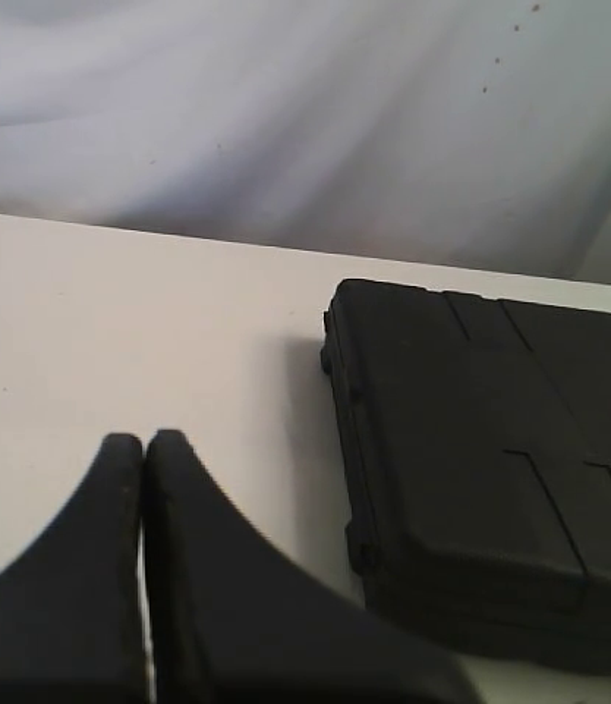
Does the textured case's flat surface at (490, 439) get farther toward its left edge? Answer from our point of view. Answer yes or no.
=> No.
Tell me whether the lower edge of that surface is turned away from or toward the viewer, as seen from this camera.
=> Toward.
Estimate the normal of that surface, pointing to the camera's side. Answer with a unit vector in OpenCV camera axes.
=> (0.18, -0.84, -0.50)
